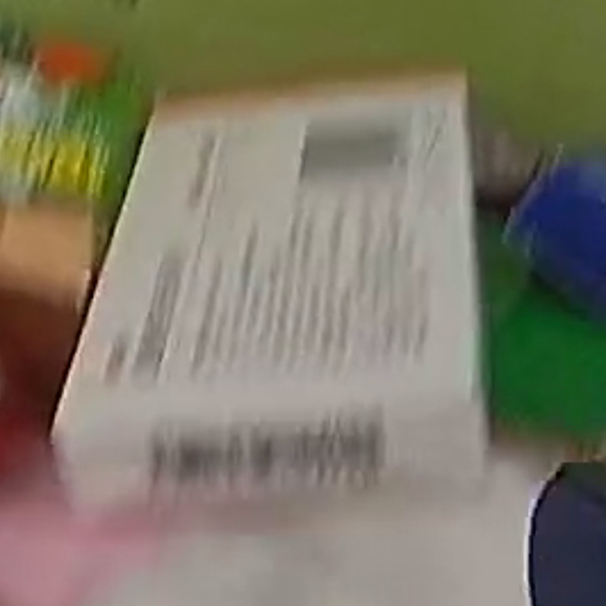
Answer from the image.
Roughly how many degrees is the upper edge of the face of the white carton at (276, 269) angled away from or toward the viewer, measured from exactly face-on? 58 deg away
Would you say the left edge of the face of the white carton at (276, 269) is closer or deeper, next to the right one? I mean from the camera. deeper
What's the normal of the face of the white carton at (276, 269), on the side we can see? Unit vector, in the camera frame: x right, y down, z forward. [-0.17, -0.83, -0.54]
